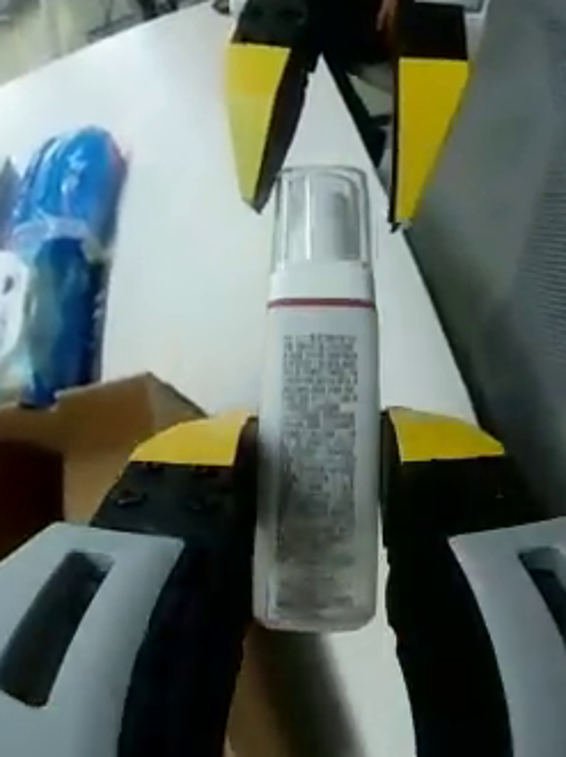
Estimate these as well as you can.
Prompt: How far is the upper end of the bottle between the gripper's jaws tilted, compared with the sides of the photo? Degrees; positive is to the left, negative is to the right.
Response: -4

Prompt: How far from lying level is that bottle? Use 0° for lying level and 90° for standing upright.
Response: 6 degrees

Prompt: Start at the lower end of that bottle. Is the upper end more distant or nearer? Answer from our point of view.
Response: More distant

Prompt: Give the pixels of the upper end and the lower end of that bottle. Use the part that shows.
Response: <333, 168> and <303, 631>

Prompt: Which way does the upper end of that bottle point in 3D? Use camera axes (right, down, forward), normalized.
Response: (0.09, -0.97, 0.23)

